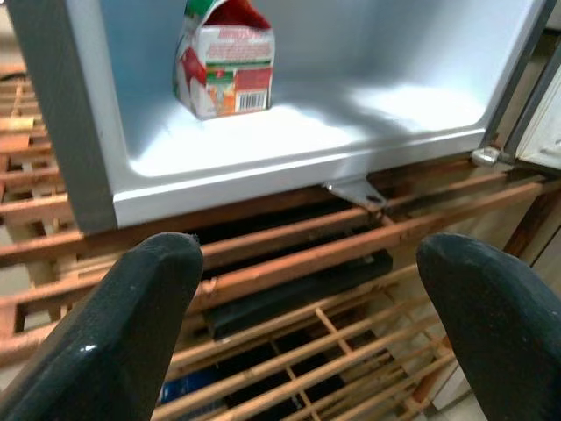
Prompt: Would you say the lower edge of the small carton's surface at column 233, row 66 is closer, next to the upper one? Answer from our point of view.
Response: no

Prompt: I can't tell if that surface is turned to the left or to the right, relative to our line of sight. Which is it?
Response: to the right

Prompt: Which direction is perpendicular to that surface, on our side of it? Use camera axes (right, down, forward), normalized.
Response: (0.54, 0.52, -0.66)

